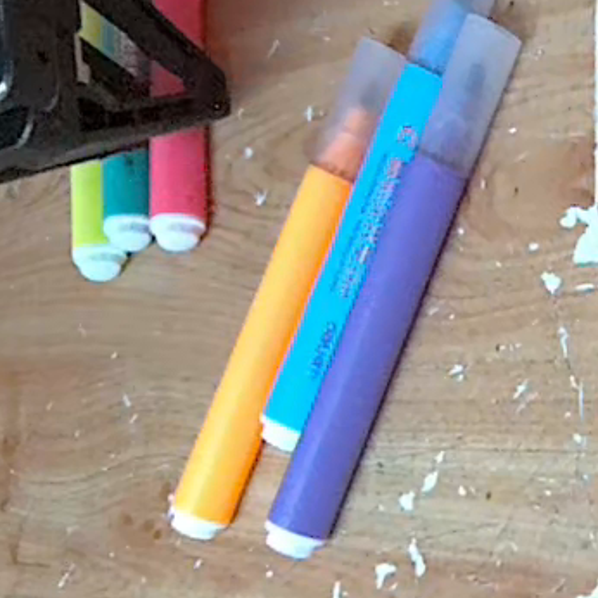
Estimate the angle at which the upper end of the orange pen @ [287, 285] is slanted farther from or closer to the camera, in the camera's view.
5° closer
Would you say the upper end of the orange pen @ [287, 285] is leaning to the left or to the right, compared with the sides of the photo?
right
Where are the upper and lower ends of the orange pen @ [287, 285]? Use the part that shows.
[383, 44] and [186, 535]
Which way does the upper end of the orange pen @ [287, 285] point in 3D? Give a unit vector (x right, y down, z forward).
[0.38, -0.92, -0.09]
